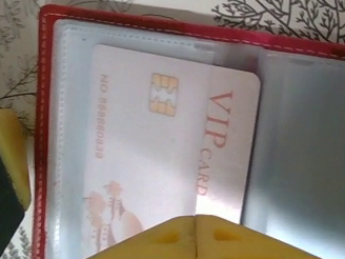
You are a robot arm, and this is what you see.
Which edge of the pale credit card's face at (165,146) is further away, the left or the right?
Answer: left
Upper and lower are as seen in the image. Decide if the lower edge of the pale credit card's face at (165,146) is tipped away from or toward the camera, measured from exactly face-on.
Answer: away
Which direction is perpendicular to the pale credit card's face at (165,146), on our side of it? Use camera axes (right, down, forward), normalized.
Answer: (-0.53, 0.20, -0.83)
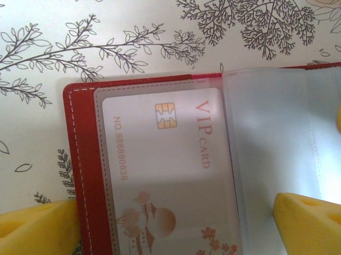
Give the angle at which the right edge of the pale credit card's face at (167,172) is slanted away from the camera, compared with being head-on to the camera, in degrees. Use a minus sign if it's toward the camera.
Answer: 7
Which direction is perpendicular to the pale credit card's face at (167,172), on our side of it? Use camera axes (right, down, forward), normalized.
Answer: (0.13, -0.08, -0.99)
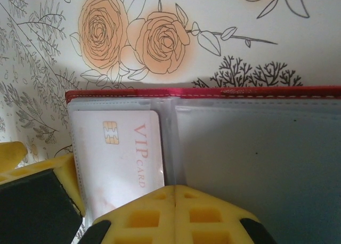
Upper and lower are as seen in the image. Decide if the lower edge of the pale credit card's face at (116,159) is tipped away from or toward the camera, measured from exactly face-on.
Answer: away
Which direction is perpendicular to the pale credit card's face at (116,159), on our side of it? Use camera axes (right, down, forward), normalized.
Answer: (-0.41, 0.23, -0.88)
